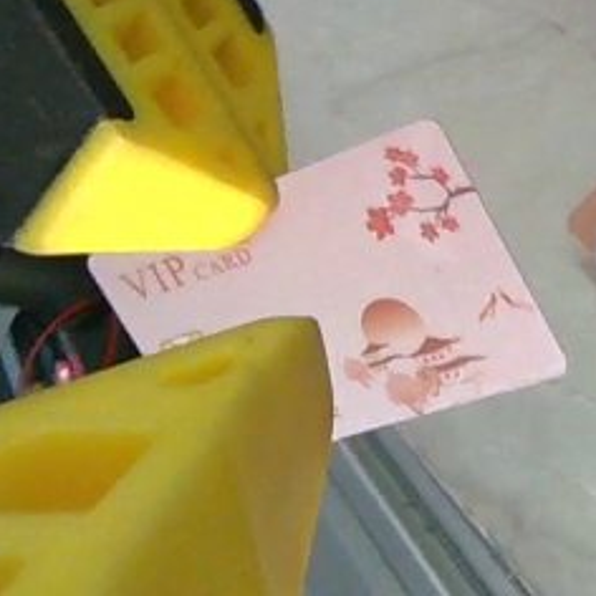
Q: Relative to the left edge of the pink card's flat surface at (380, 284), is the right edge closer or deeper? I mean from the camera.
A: Closer
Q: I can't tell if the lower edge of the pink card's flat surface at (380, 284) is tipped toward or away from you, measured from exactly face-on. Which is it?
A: Away
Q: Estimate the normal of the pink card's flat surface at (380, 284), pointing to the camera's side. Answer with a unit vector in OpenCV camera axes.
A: [-0.47, 0.47, -0.74]
